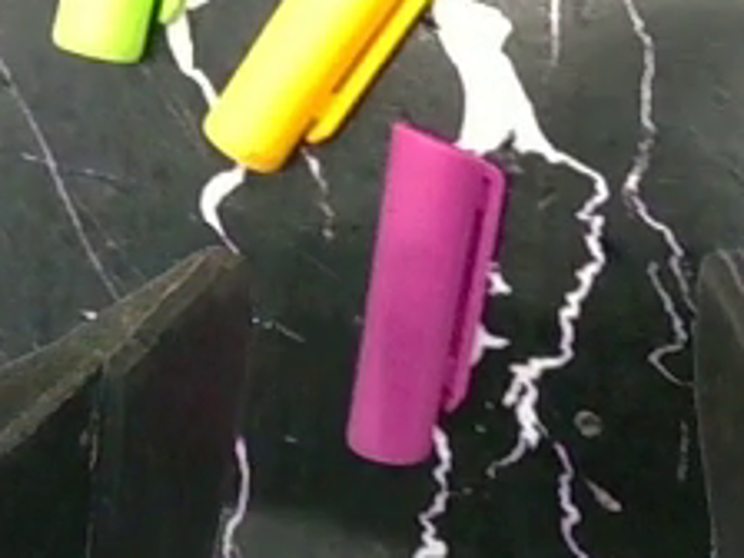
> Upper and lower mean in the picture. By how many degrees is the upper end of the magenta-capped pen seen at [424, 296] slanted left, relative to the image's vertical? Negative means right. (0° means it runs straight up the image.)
-10
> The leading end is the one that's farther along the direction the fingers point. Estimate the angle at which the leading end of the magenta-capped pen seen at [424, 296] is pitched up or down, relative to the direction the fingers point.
45° up
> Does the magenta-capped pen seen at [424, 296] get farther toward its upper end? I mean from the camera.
no
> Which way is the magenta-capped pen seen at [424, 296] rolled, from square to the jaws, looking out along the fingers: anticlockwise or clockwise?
clockwise
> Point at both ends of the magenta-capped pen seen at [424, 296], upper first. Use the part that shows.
[454, 132] and [393, 465]
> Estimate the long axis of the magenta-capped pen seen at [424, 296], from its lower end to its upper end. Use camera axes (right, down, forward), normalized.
x=0.17, y=-0.96, z=-0.23
